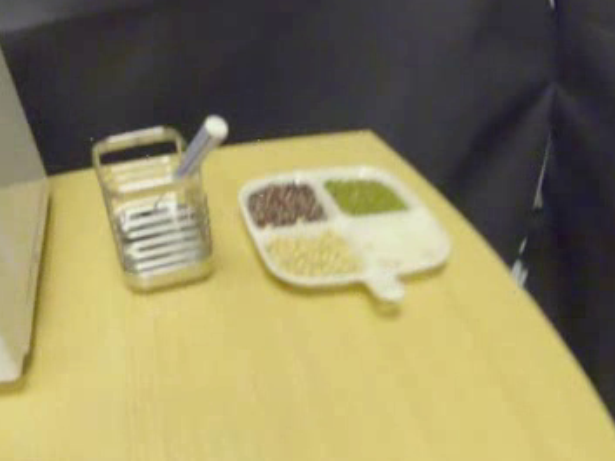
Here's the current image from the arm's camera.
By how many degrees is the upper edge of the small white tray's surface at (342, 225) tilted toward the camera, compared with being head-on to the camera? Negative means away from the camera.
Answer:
-53
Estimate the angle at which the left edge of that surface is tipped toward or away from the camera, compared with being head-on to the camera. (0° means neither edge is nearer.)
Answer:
0 degrees
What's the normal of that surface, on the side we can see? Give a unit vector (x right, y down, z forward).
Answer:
[-0.04, -0.80, -0.61]
